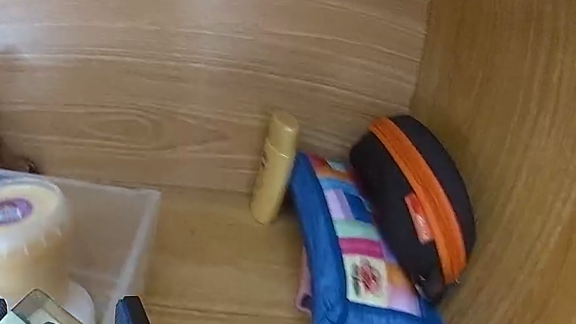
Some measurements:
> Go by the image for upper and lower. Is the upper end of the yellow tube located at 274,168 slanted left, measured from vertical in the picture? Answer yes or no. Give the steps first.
Ends: upper 286,112; lower 259,224
Result: No.
